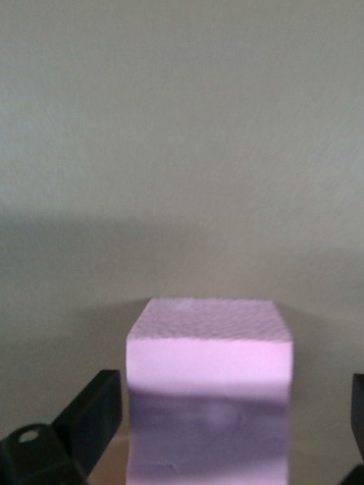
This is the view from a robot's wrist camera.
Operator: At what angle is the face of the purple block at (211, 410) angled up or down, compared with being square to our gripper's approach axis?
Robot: 0°.
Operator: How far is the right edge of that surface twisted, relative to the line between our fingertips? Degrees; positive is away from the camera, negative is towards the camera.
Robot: 6
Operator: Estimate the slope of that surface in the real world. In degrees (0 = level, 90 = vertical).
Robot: 1°.
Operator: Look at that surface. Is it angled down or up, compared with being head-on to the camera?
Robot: Down.
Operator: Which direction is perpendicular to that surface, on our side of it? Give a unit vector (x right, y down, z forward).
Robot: (-0.09, 0.08, -0.99)
